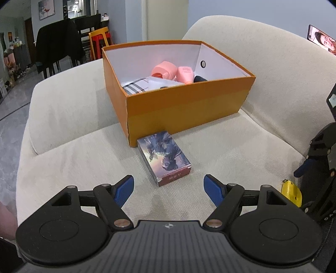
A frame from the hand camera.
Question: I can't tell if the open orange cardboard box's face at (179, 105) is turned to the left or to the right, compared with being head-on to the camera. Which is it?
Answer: Right

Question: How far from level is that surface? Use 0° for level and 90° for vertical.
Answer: 81 degrees

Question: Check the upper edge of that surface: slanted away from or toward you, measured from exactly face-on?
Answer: Toward

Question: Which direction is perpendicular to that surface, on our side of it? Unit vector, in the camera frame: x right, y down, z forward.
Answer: x=0.45, y=0.72, z=-0.53

